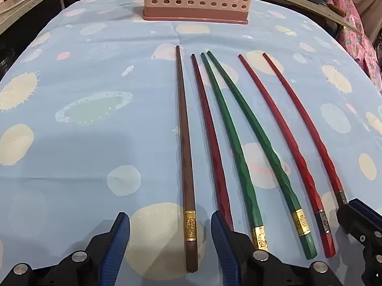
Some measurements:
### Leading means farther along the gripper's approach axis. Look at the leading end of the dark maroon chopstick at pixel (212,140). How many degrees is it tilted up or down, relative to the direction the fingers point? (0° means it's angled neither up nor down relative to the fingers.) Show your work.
Ends: upper (192,54); lower (226,228)
Axis, lower to upper (right, down, forward): x=-0.10, y=-0.83, z=0.55
Fingers: x=-0.11, y=-0.18, z=0.98
Result: 46 degrees up.

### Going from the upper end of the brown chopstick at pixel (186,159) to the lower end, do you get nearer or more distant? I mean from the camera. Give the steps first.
Ends: lower (191,272); upper (177,46)
Axis, upper to lower (right, down, forward): x=0.07, y=0.83, z=-0.55
Result: Nearer.

